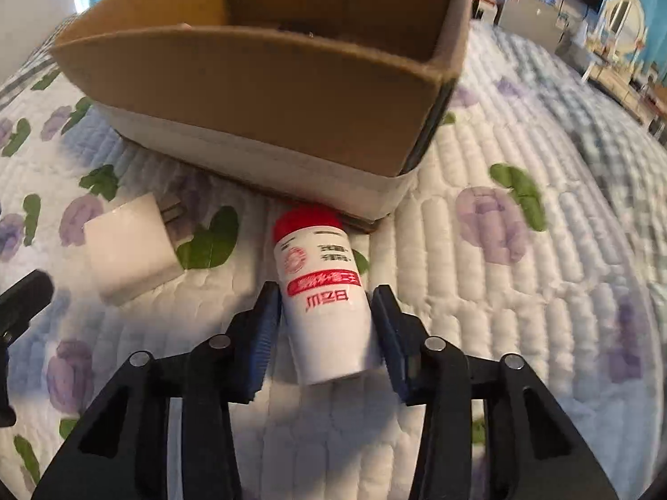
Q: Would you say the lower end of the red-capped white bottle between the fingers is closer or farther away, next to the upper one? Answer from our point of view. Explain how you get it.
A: Ends: lower (342, 378); upper (302, 206)
Axis, upper to lower (right, down, forward): [0.23, 0.88, -0.42]
Result: closer
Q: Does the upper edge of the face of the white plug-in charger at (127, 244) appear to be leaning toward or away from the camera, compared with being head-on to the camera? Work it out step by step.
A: Normal (right, down, forward): [0.18, -0.36, -0.91]
Result: away from the camera
